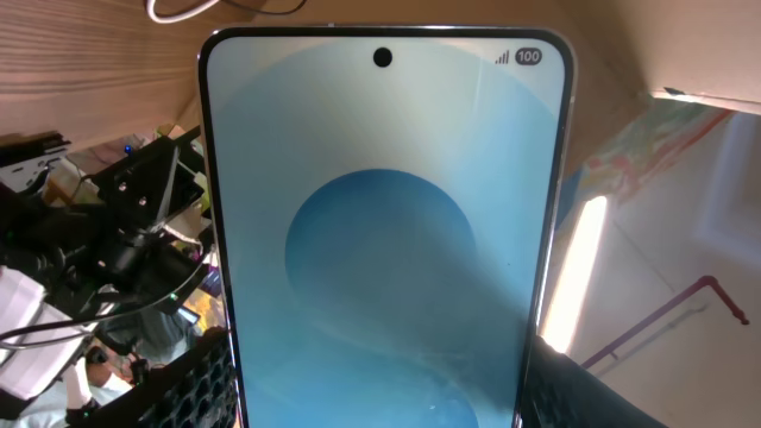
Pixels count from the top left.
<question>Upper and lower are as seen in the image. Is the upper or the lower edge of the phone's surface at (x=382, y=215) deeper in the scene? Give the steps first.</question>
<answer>Normal (right, down, forward): x=-0.04, y=0.29, z=-0.96
Result: the lower edge</answer>
